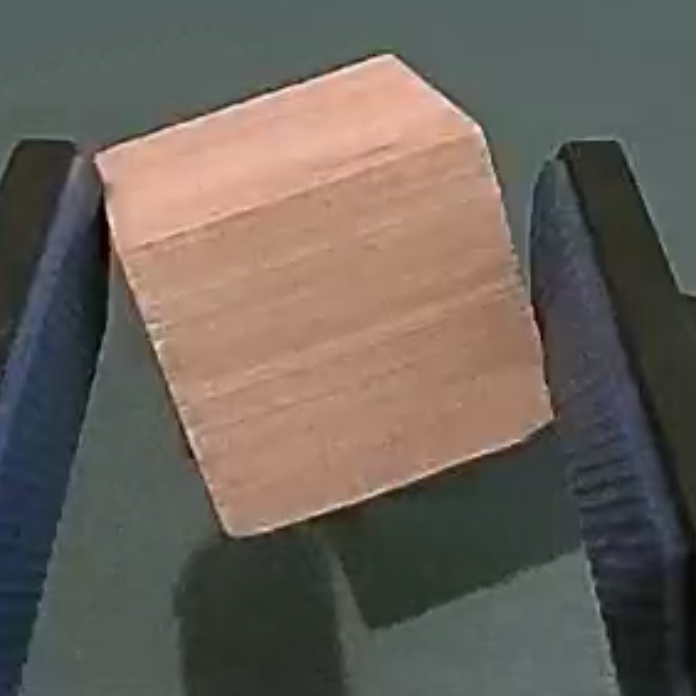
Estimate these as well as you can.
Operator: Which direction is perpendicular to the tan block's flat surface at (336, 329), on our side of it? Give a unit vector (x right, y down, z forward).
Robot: x=0.27, y=0.42, z=-0.87
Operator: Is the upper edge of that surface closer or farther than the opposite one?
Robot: Closer
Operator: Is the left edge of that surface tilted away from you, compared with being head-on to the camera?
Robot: No
